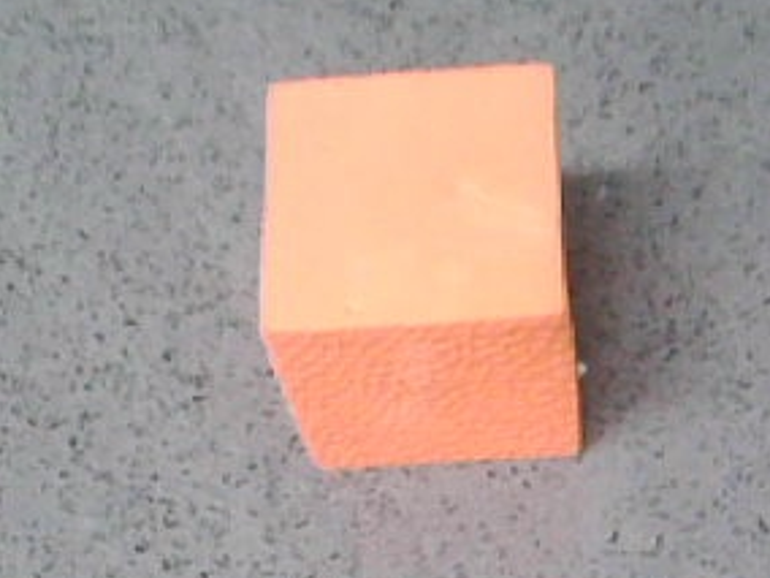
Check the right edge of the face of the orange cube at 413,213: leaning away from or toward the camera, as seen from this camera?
toward
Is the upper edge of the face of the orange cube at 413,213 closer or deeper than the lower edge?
deeper
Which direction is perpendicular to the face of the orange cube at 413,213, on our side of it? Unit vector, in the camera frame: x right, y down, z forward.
(-0.13, -0.56, -0.82)
